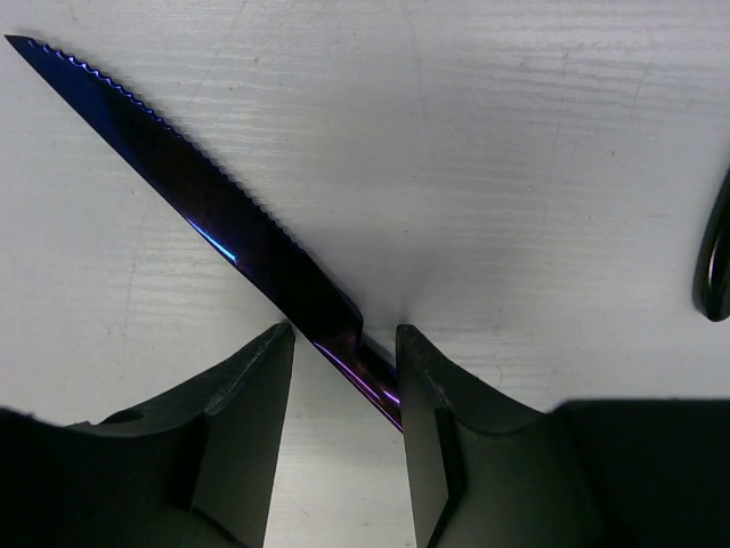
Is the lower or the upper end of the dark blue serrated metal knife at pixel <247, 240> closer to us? upper
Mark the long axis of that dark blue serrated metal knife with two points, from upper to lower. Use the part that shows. <28, 19> and <416, 410>
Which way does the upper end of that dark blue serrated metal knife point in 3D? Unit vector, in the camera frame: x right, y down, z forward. [-0.62, -0.69, -0.36]
